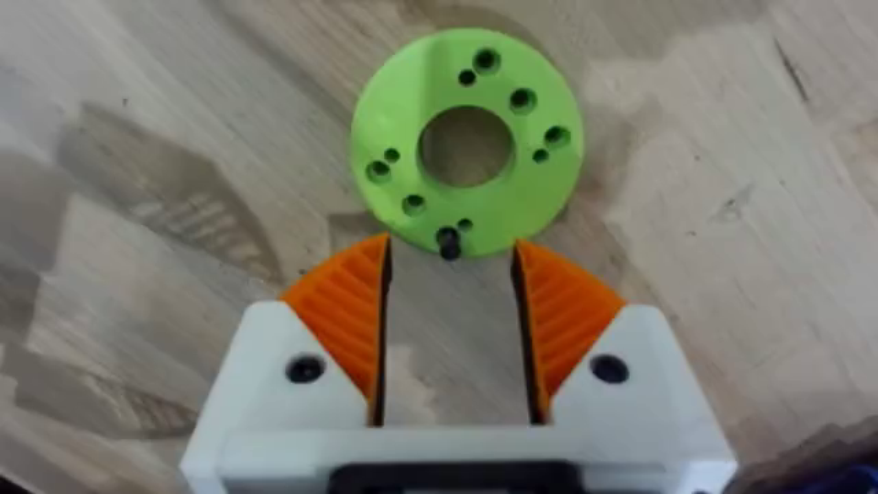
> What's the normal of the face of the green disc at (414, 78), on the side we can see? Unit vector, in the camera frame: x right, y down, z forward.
(-0.04, 0.45, -0.89)
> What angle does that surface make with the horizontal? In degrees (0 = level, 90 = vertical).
1°.
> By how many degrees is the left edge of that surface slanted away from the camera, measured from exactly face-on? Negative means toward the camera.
5
